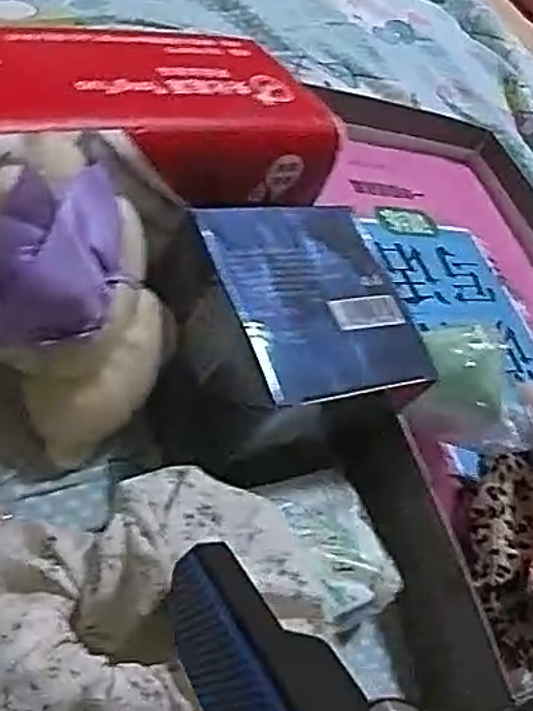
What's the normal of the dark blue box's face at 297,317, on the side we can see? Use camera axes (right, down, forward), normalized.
x=0.48, y=-0.51, z=-0.71

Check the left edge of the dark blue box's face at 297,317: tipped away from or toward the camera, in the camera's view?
toward

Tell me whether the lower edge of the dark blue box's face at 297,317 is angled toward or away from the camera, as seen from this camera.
toward

